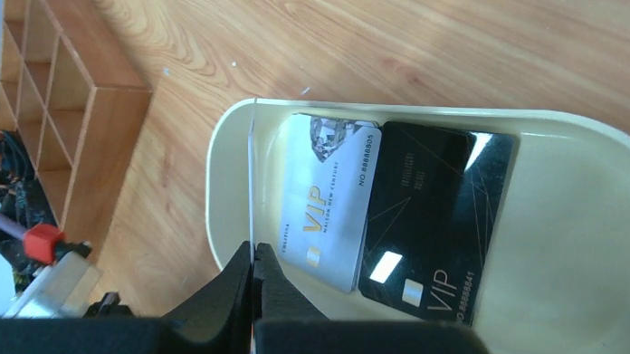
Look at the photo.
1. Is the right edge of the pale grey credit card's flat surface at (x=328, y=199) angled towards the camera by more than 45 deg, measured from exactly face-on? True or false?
False.
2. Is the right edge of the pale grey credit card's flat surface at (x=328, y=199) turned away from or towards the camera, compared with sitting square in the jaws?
Towards.
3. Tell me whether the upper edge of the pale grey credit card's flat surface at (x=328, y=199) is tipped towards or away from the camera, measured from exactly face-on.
Towards.
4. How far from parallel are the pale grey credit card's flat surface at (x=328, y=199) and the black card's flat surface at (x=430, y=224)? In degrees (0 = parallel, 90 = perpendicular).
1 deg.
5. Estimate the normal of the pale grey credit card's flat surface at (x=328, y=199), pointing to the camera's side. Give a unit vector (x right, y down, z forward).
(-0.60, 0.08, -0.80)
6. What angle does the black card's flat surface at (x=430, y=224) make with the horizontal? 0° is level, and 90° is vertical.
5 deg.
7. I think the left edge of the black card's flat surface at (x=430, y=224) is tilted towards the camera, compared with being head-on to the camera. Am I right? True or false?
False.
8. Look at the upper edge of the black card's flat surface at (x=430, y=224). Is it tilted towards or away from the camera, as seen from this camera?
Towards.
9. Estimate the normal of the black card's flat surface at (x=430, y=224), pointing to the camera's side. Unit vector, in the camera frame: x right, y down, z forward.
(-0.60, 0.10, -0.80)
